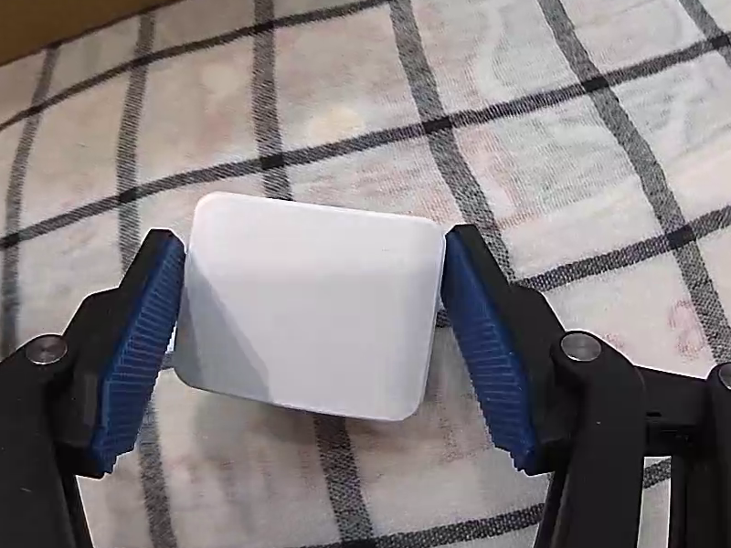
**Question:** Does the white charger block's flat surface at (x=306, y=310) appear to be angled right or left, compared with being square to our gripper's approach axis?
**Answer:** left

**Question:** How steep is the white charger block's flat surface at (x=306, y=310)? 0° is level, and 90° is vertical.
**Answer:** 9°

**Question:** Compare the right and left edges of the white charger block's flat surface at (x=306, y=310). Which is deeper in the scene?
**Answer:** left

